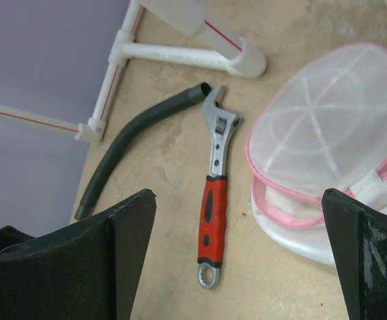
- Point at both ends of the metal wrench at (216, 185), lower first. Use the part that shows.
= (209, 289) and (222, 86)
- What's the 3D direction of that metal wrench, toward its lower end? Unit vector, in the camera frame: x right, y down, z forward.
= x=-0.08, y=0.97, z=-0.21
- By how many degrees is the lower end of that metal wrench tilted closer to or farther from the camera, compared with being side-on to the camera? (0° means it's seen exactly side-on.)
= 8° closer
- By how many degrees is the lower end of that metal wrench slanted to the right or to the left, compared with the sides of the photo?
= 4° left
